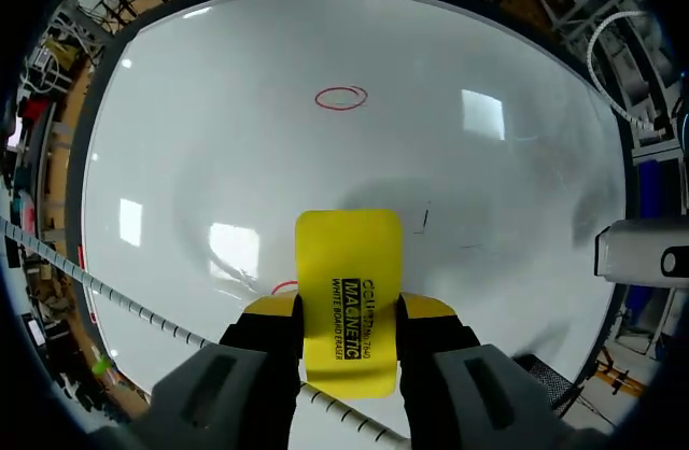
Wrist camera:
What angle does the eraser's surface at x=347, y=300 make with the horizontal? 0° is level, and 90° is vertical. 6°
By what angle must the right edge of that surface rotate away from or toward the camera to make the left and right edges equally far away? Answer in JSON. {"turn": "none", "degrees": 0}
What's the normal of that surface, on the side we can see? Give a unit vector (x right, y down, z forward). x=-0.02, y=-0.03, z=-1.00
